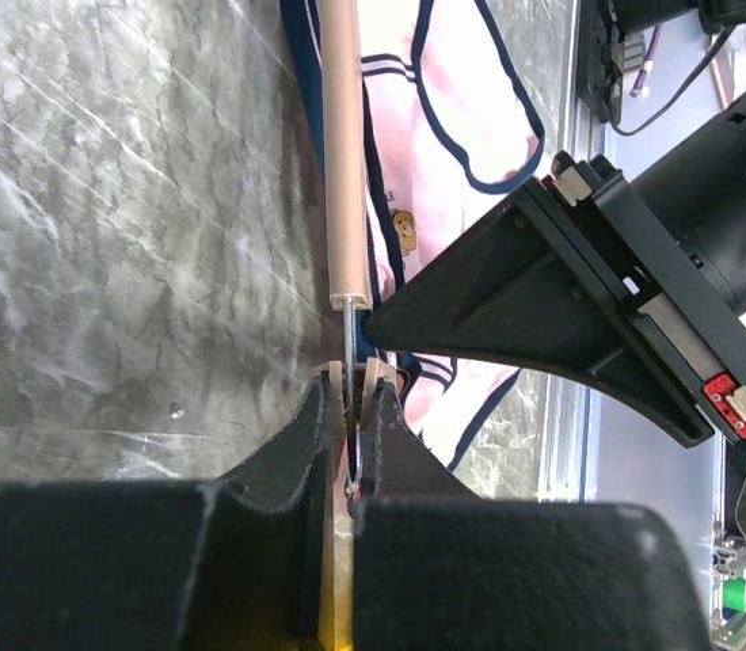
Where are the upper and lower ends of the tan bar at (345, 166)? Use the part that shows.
(338, 0) and (351, 309)

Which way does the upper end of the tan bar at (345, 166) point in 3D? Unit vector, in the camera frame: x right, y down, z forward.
(-0.04, -1.00, -0.04)

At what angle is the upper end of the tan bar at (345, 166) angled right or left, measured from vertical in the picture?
2° left

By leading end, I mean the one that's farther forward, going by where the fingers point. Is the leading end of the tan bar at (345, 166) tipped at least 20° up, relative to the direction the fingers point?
Yep

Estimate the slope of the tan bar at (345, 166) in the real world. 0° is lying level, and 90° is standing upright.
1°

